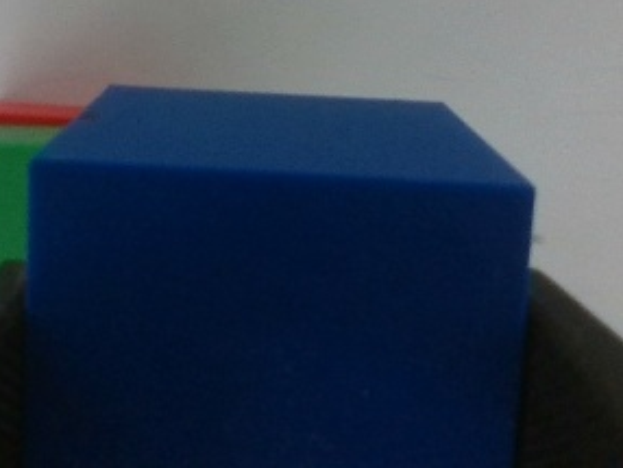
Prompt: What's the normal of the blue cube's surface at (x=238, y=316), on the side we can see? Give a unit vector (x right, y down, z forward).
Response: [0.10, 0.24, -0.96]

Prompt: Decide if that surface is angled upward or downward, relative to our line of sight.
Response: down

